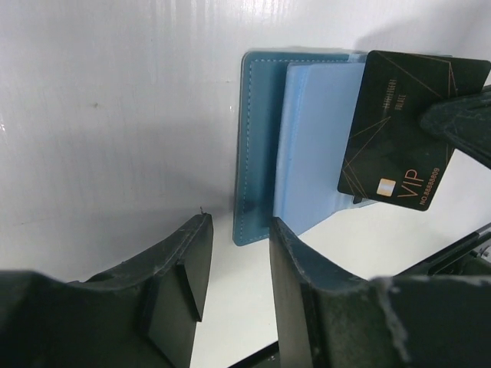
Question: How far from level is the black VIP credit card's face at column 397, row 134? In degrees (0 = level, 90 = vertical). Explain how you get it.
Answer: Normal (right, down, forward): (-0.39, 0.42, -0.82)
Up: (0.51, 0.44, -0.74)
Result: 54 degrees

